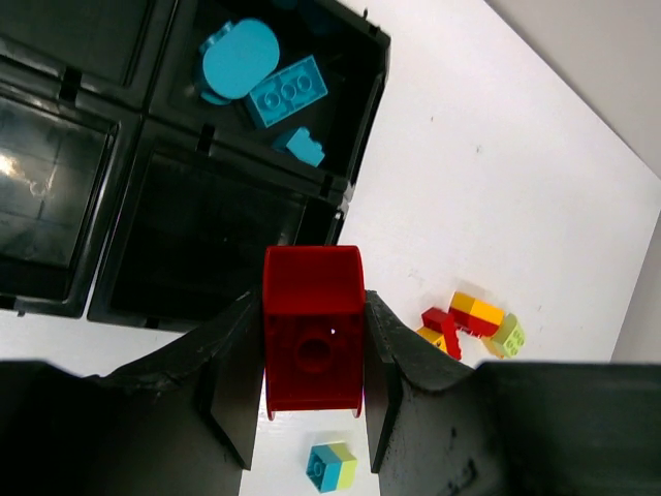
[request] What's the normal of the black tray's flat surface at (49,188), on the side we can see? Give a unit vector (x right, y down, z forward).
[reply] [0.50, 0.17, -0.85]
